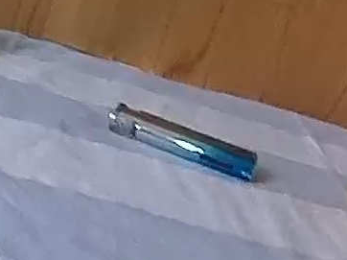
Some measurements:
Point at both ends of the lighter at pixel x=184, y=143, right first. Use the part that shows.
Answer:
x=259, y=172 and x=108, y=113
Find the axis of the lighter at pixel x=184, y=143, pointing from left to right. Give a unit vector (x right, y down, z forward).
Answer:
x=0.92, y=0.35, z=-0.15
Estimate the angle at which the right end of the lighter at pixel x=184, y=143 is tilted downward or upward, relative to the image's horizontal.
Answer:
21 deg down
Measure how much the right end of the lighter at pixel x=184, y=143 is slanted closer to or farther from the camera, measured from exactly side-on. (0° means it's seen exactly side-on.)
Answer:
8 deg closer
